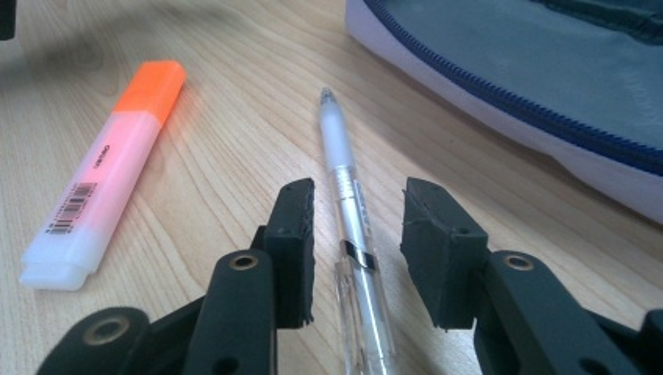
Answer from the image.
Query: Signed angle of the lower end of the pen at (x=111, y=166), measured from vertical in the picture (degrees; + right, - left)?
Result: -29
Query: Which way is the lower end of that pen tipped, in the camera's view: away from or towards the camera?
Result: towards
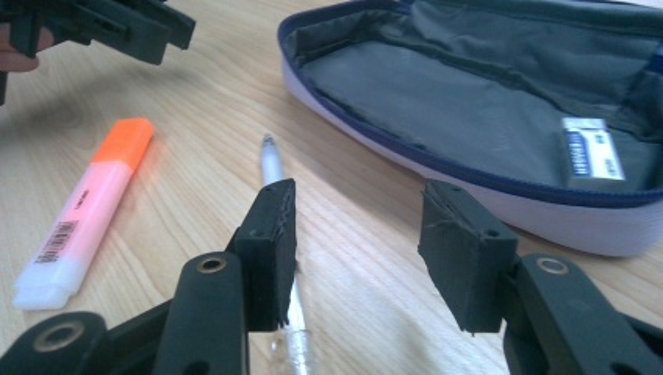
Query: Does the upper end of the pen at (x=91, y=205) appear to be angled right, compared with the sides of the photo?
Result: yes
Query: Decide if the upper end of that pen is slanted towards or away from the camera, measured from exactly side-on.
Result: away
